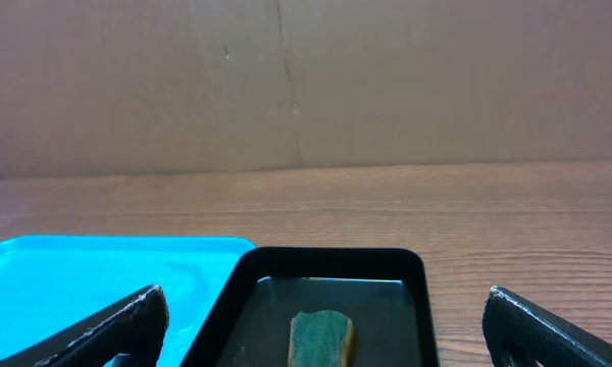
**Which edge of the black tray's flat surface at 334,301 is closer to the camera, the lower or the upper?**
Lower

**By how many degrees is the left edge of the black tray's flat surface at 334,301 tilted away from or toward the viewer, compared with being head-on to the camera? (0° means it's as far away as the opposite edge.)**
Away by 5°

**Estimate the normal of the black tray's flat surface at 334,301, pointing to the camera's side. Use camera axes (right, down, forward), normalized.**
(-0.11, -0.89, -0.44)

